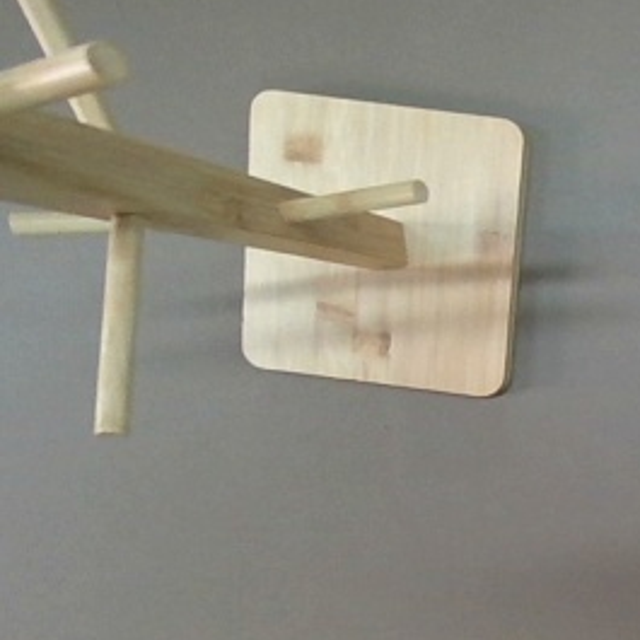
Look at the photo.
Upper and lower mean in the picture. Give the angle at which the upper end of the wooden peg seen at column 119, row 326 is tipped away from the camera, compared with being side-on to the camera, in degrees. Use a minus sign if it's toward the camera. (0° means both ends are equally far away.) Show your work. Ends: upper column 127, row 215; lower column 111, row 434
Axis, lower to upper (right, down, forward): (0.06, -0.93, 0.37)
Result: 20
